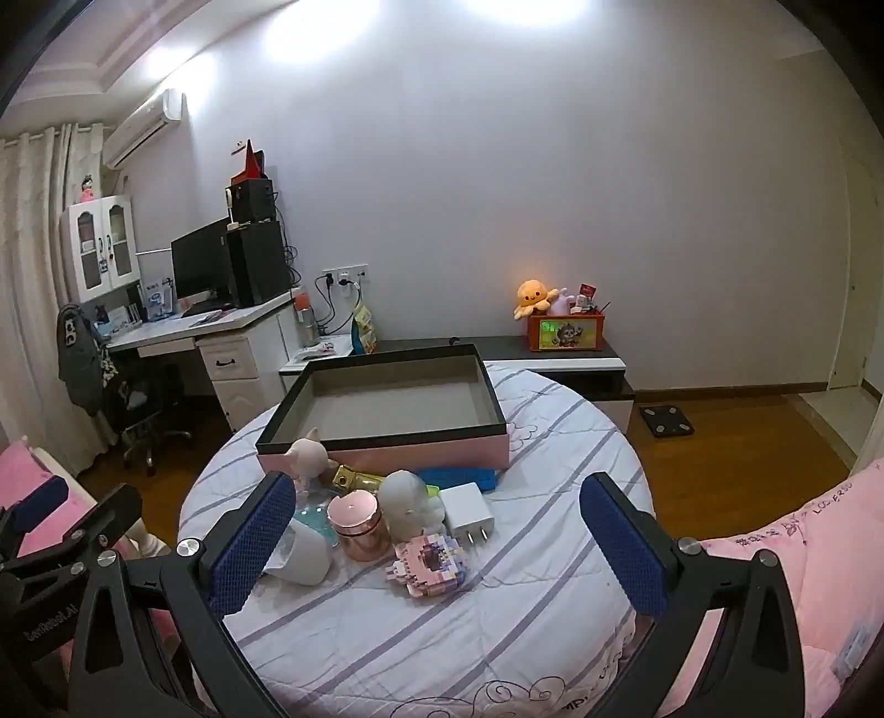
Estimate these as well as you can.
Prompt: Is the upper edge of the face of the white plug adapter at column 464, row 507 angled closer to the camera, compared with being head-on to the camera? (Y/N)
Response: N

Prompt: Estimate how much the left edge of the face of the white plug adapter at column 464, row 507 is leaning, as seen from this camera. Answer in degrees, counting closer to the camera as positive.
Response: 0

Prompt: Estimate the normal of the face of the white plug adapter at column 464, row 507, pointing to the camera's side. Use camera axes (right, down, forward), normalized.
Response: x=-0.05, y=-0.91, z=-0.40

